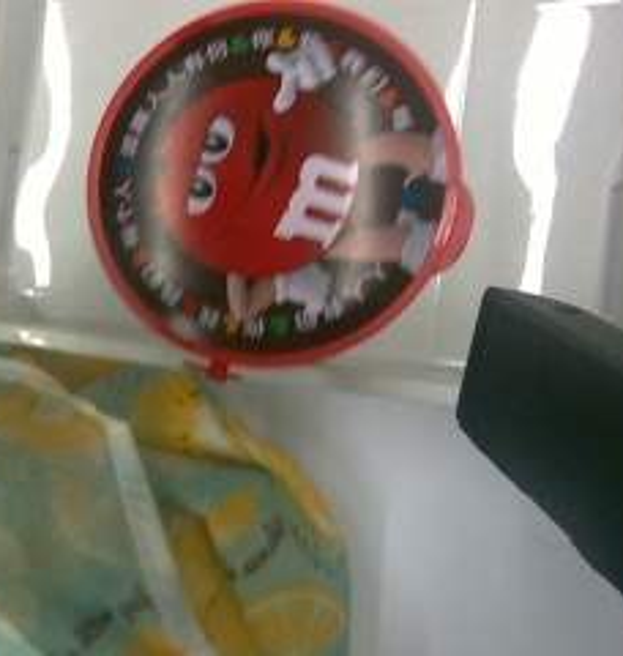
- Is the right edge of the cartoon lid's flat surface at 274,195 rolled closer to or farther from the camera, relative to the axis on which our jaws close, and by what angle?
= closer by 13°
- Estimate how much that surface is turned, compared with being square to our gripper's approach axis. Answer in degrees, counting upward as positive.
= 17
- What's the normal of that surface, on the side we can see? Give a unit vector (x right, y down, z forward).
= (0.04, 0.00, -1.00)
